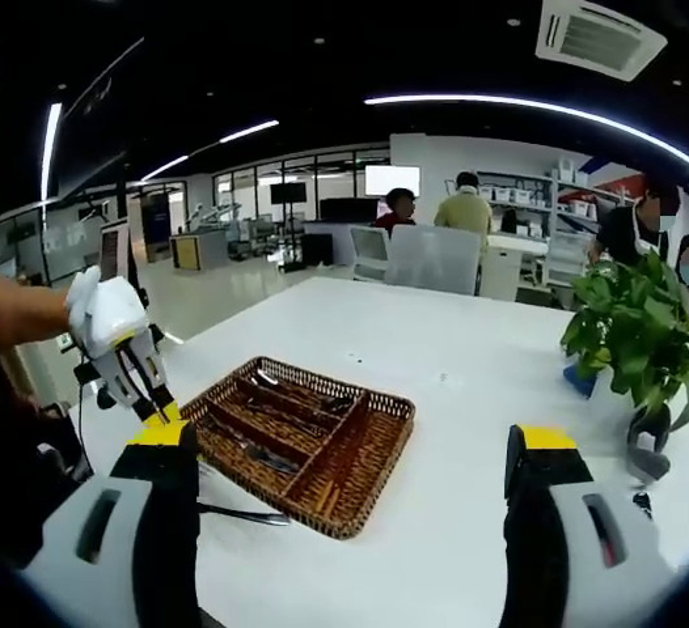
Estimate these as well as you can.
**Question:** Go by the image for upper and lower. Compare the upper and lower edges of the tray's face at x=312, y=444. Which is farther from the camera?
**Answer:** the upper edge

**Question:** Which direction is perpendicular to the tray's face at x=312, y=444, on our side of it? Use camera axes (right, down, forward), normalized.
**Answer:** (-0.03, -0.92, -0.40)

